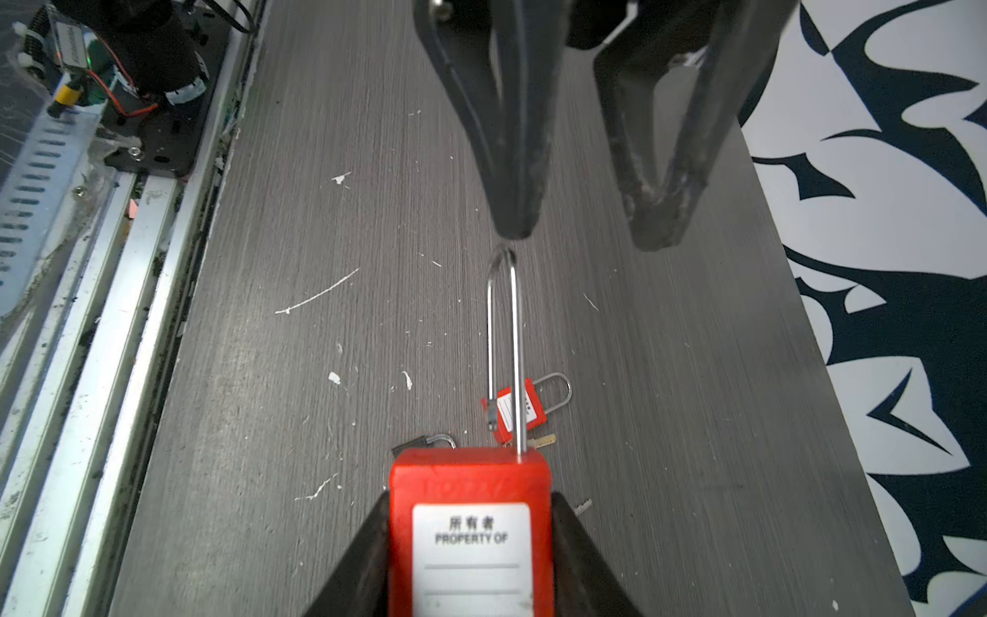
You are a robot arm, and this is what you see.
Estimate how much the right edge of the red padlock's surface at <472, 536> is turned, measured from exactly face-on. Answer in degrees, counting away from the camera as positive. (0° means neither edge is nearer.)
1

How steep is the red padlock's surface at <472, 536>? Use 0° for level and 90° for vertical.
17 degrees

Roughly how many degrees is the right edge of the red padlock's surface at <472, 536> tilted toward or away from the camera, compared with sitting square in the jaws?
away by 1 degree

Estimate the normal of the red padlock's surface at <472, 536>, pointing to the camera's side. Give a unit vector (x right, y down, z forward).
[0.08, -0.20, -0.98]

